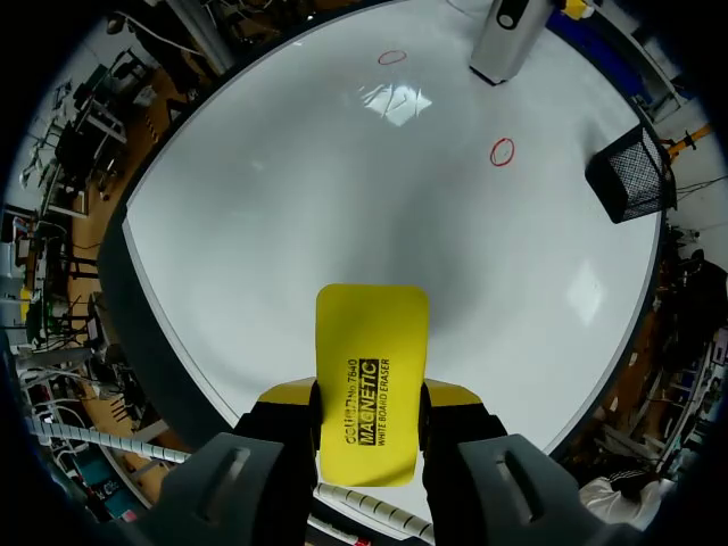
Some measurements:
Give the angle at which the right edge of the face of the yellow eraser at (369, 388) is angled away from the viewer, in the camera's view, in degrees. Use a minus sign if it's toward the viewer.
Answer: -1
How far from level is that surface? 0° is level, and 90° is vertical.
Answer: 4 deg
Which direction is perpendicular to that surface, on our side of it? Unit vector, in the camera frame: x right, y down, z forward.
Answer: [-0.04, -0.13, -0.99]
